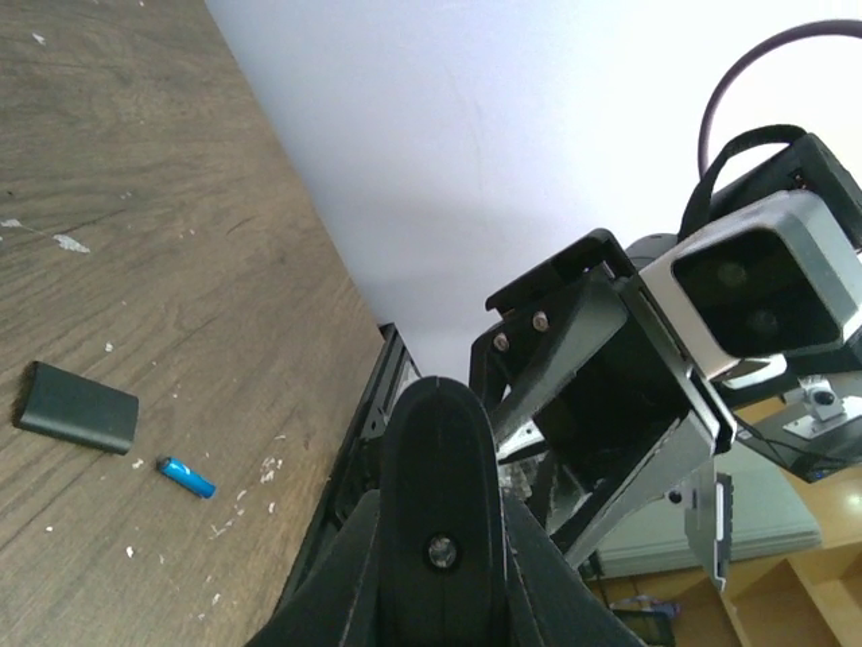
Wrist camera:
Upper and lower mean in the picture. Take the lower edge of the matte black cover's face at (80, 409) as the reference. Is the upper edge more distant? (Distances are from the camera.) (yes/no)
Yes
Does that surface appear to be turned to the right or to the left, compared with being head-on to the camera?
Right
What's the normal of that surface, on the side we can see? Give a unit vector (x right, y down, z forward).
(0.86, -0.40, -0.32)
